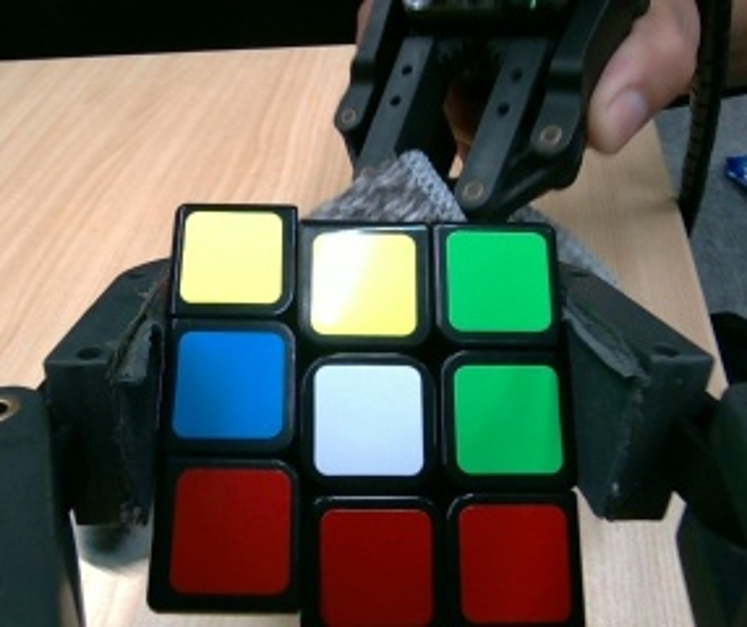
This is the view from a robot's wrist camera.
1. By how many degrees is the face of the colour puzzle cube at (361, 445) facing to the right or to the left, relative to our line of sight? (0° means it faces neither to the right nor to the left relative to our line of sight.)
right by 5°
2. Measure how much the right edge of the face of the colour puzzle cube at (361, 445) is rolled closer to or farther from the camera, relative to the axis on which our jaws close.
0°
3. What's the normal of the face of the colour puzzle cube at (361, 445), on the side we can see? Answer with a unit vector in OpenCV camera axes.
[0.11, -0.27, -0.96]
